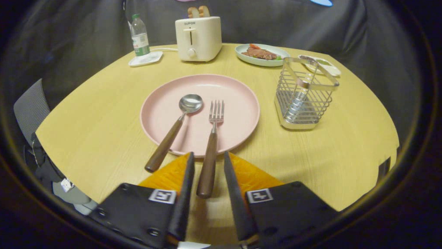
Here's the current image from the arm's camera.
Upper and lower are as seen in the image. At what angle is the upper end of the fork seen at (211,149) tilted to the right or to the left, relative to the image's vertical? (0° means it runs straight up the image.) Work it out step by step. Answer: Ends: upper (217,100); lower (204,198)
Result: right by 8°
